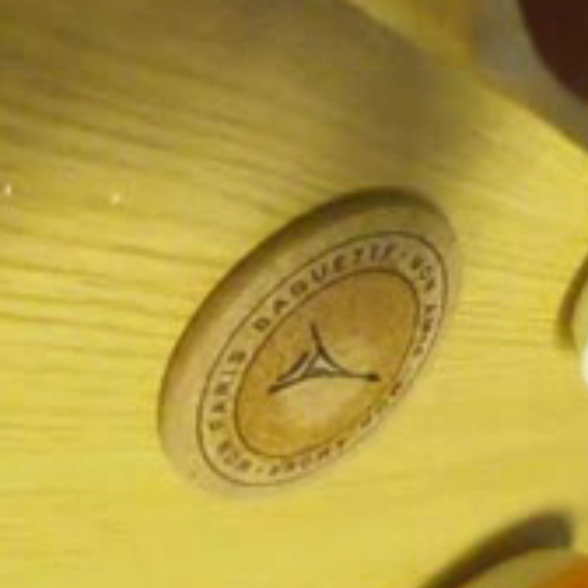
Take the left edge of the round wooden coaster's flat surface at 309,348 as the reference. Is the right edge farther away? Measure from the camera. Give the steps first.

Normal (right, down, forward): (0.64, 0.47, -0.61)
Result: yes

